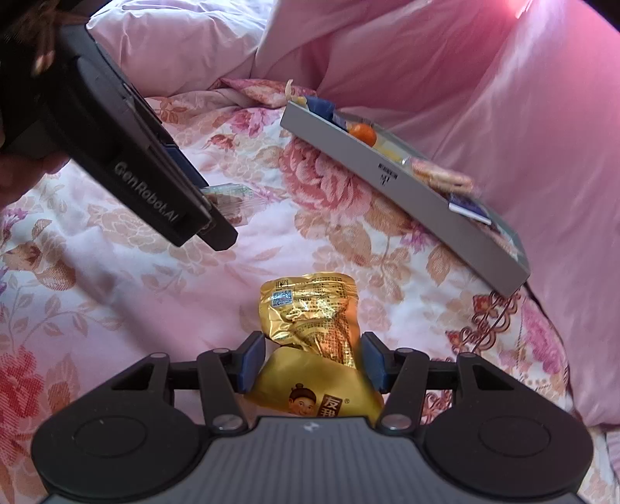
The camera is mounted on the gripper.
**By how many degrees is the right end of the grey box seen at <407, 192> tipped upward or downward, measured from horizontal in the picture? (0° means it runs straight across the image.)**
37° down

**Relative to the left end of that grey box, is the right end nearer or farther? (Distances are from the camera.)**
nearer

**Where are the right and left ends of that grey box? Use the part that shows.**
<519, 289> and <282, 112>

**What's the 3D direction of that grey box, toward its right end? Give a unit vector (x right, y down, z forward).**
x=0.72, y=0.62, z=-0.31

